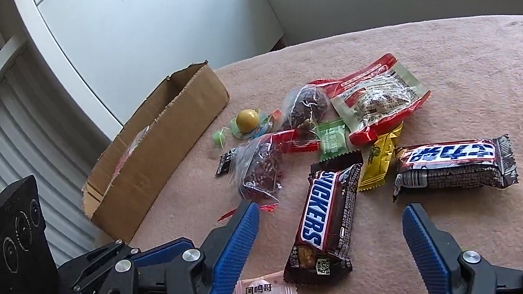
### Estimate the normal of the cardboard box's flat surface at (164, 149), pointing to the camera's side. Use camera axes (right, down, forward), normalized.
x=0.72, y=0.21, z=-0.67

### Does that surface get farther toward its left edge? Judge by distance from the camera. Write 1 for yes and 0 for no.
0

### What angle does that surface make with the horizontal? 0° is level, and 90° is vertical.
83 degrees

